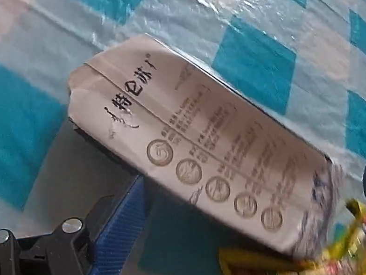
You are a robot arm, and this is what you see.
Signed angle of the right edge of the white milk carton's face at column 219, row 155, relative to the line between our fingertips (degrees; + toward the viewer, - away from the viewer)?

-28

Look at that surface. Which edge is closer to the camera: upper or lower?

The lower edge

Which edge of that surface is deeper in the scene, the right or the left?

The right edge

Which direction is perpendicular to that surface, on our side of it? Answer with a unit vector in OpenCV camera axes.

(0.25, -0.20, -0.95)

